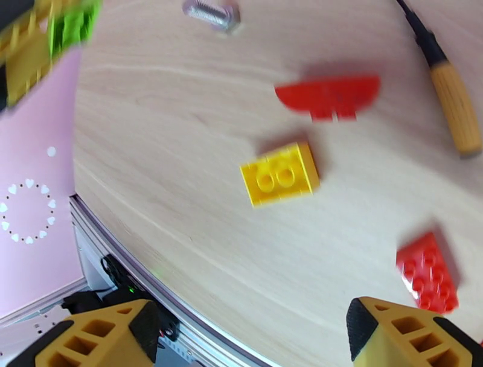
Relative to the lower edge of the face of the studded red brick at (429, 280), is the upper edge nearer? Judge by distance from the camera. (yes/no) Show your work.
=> Normal (right, down, forward): [-0.53, 0.13, -0.83]
Result: Yes
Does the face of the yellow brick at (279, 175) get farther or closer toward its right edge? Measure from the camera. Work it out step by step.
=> Normal (right, down, forward): [-0.53, 0.24, -0.82]
Result: Closer
